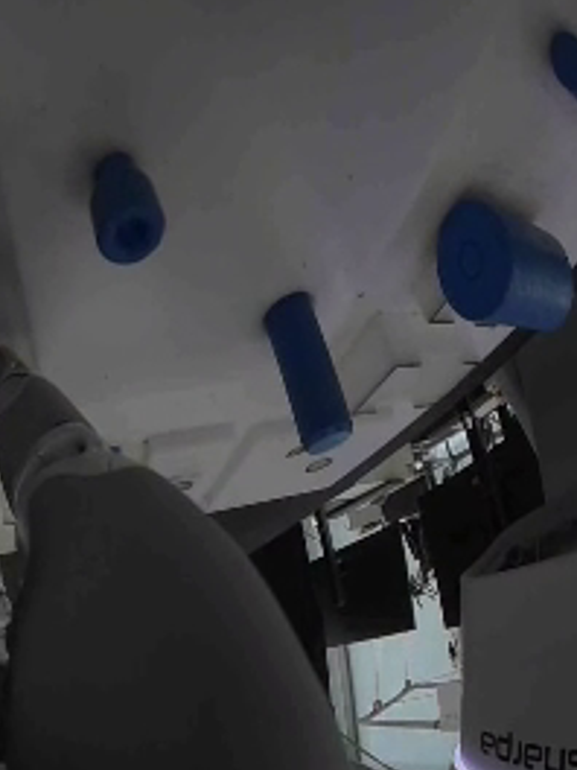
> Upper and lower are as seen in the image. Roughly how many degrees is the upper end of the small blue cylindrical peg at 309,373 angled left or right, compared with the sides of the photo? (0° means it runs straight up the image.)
17 deg left
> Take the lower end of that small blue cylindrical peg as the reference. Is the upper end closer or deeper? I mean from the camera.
Deeper
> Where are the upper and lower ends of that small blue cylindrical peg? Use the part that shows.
283,297 and 330,450
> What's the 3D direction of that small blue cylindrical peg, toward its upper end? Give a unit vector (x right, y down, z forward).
x=-0.32, y=-0.88, z=0.34
